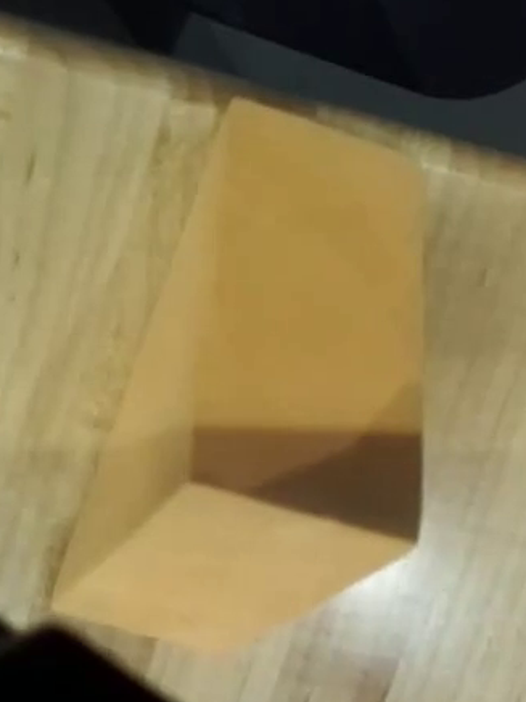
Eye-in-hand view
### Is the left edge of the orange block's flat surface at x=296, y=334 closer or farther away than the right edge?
Closer.

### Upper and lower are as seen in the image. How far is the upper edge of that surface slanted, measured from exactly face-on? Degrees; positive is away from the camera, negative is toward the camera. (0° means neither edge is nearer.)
30

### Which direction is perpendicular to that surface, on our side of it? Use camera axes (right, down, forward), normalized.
(0.37, -0.45, -0.81)

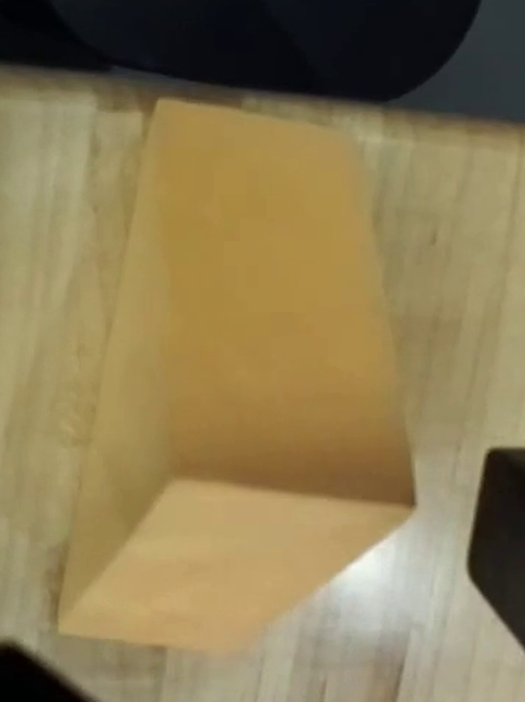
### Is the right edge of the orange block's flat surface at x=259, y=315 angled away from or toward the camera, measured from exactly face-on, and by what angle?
23 degrees away.

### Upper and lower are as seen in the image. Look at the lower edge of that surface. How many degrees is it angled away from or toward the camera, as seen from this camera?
35 degrees toward.

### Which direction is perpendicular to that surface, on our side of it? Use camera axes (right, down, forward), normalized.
(0.33, -0.52, -0.79)

